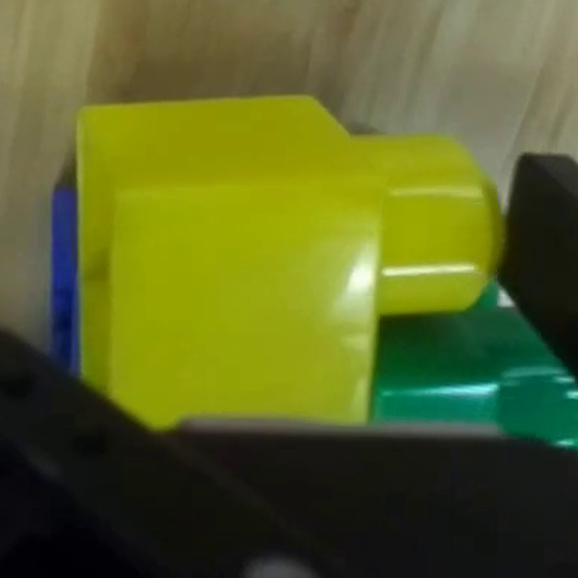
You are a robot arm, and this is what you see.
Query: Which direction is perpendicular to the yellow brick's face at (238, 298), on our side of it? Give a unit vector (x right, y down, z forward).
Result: x=0.30, y=0.37, z=-0.88
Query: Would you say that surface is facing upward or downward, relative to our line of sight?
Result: down
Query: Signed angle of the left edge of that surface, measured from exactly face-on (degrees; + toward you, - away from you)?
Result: 16
